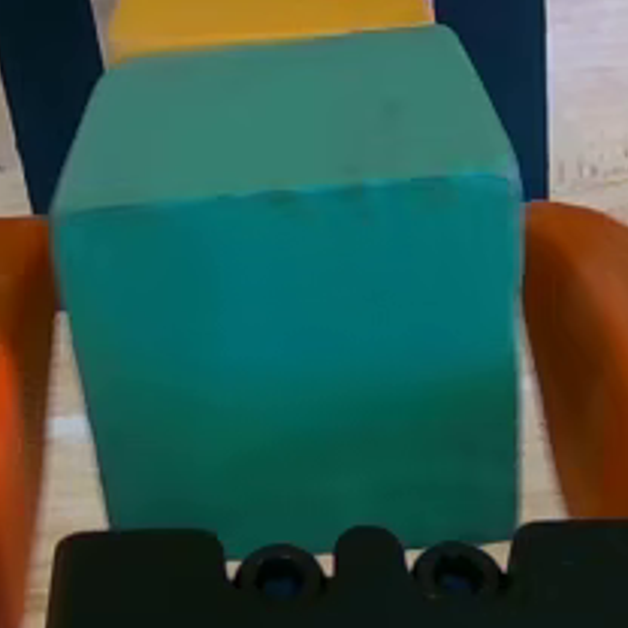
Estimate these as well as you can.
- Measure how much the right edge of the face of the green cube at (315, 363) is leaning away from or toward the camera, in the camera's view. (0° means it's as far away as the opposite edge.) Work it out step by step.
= Normal (right, down, forward): (0.09, 0.47, -0.88)
Result: Away from the camera by 6 degrees.
